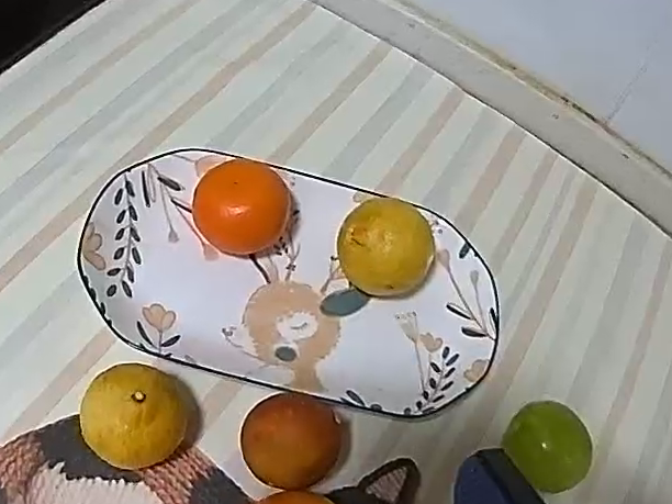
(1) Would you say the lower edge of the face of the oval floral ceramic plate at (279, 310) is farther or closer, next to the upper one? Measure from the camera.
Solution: Closer.
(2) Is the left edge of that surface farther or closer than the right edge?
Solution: Closer.
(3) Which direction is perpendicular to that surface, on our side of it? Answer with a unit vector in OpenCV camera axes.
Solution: [0.25, -0.53, -0.81]
